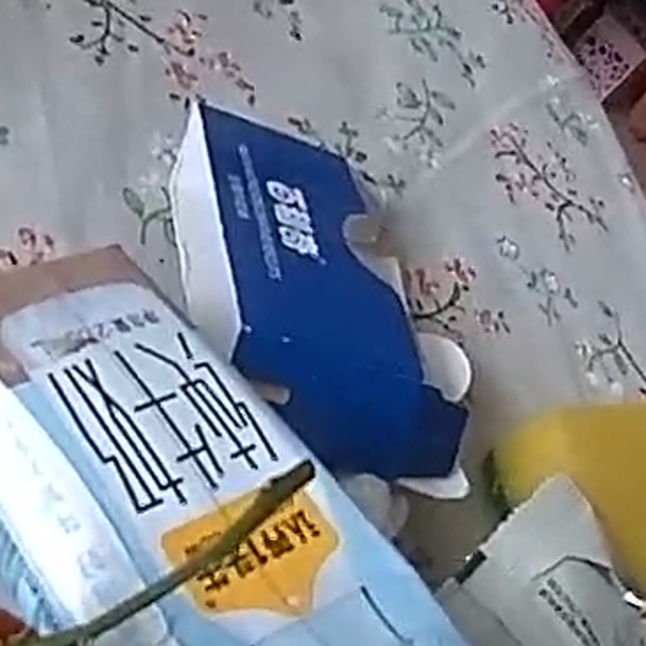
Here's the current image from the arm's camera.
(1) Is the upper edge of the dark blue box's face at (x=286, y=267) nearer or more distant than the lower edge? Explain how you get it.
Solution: Normal (right, down, forward): (0.50, -0.68, -0.53)
Result: More distant.
